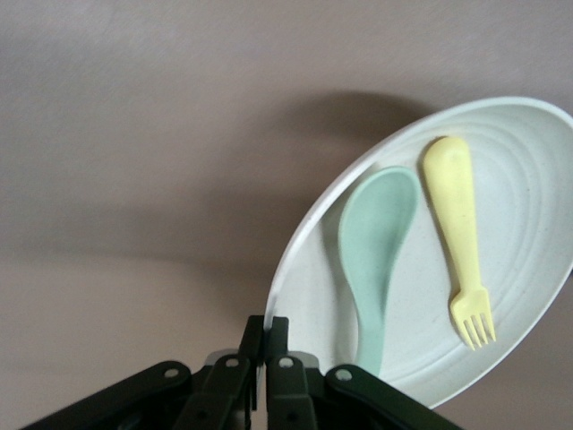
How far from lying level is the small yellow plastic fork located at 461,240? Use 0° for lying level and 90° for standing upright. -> 1 deg
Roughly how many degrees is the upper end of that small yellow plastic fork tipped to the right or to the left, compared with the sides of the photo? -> left by 10 deg
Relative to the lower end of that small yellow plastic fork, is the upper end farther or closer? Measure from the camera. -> closer
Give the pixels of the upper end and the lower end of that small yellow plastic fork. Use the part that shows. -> 442,138 and 480,349
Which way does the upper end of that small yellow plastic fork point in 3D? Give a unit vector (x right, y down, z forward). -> x=-0.36, y=-0.85, z=-0.40
